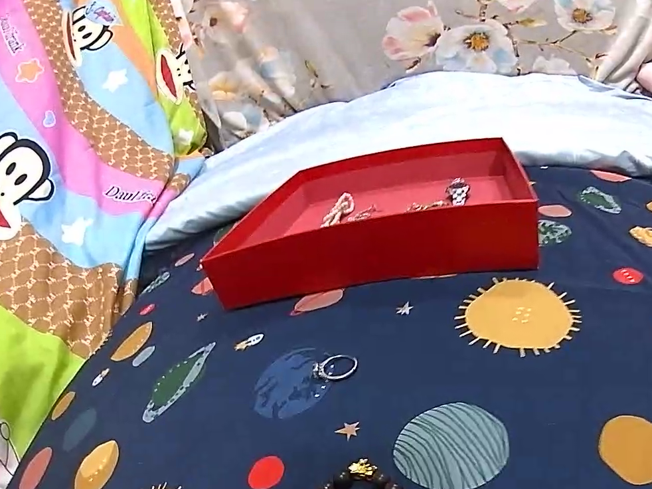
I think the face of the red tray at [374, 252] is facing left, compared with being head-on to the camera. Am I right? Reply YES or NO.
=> YES
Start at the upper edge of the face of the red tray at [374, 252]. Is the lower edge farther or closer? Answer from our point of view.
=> Farther
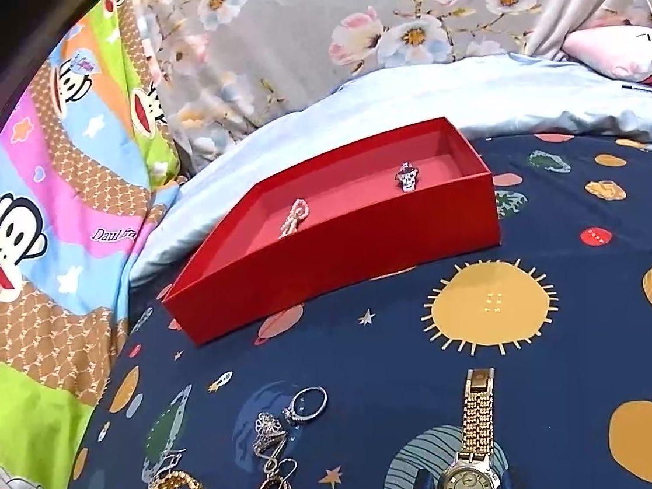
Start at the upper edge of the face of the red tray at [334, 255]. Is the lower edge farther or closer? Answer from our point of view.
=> Farther
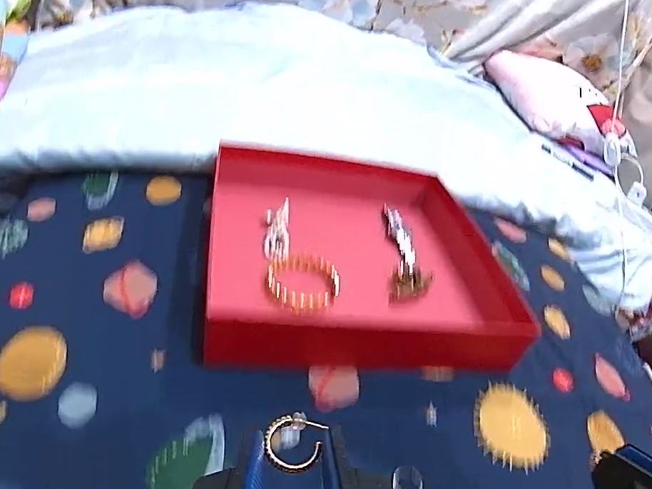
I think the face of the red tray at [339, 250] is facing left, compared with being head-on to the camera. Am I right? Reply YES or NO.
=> NO
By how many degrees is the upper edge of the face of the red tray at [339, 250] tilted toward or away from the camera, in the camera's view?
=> 54 degrees away
